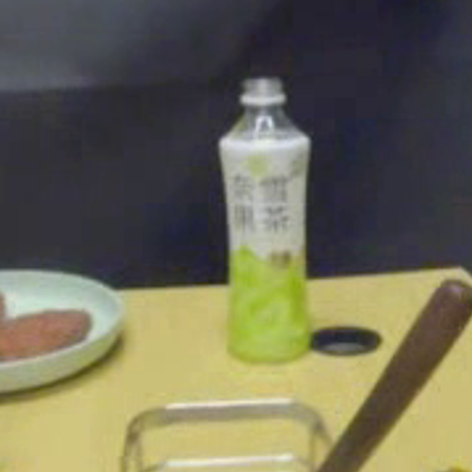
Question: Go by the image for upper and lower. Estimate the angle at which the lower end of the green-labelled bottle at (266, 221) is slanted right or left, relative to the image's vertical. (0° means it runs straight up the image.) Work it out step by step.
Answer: Ends: lower (269, 362); upper (263, 80)
Result: 1° right

